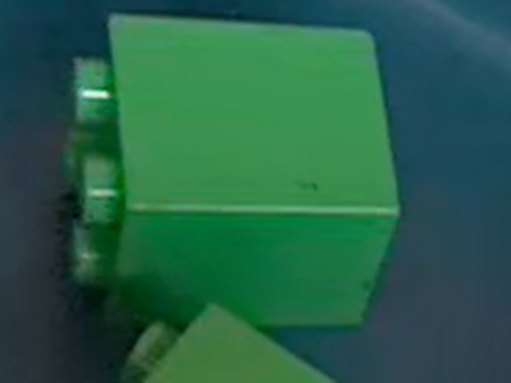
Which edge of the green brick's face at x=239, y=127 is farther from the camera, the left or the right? right
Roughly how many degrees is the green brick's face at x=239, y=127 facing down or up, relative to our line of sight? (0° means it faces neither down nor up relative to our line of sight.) 34 degrees up
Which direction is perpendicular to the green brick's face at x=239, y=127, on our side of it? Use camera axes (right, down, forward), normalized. [0.16, -0.53, -0.83]
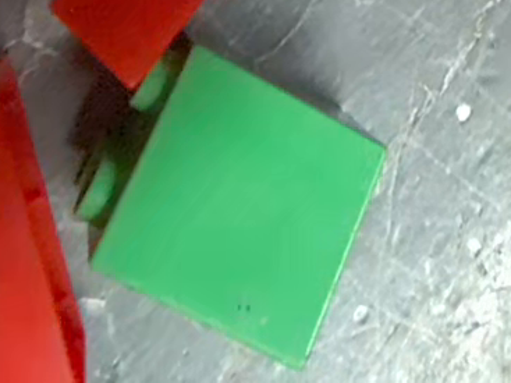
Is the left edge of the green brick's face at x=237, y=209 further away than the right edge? no
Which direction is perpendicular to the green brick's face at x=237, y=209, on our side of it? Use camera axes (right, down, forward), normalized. [0.17, 0.26, -0.95]
